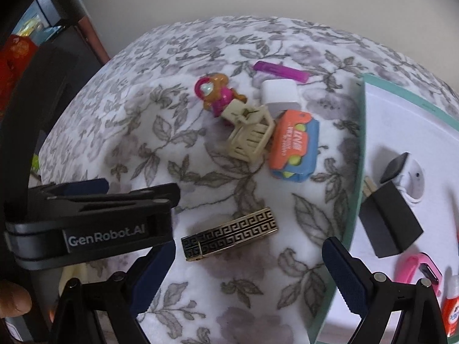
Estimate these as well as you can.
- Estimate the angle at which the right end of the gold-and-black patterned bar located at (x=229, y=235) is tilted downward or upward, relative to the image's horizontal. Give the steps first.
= Ends: right (x=274, y=216); left (x=183, y=252)
Result: 22 degrees up
